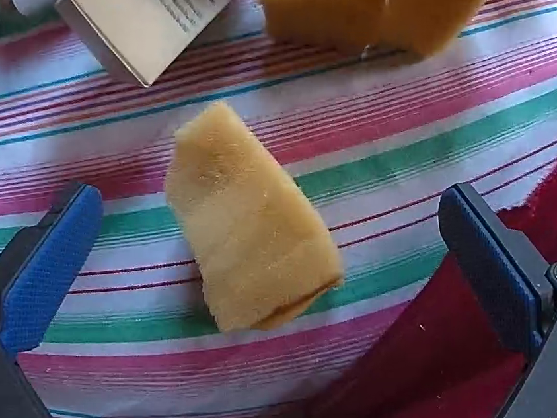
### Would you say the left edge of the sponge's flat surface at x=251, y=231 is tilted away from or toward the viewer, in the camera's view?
away from the viewer

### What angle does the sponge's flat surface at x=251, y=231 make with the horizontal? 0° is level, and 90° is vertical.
22 deg

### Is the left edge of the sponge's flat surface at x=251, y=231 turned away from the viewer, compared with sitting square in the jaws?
yes

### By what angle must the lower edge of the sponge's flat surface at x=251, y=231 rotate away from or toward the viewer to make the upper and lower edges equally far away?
turn it 5 deg toward the viewer

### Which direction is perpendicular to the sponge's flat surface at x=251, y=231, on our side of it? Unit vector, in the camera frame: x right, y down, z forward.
x=-0.36, y=0.03, z=-0.93

